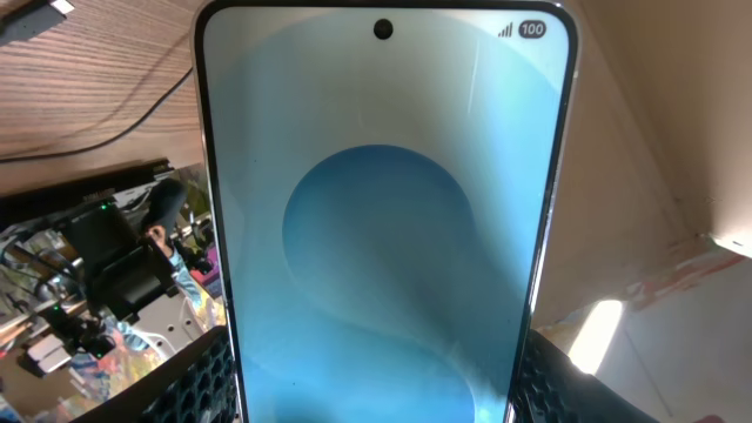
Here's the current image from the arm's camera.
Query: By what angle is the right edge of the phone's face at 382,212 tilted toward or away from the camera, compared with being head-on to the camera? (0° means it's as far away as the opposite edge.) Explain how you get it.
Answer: Normal (right, down, forward): [-0.02, 0.32, -0.95]
Result: 0°.
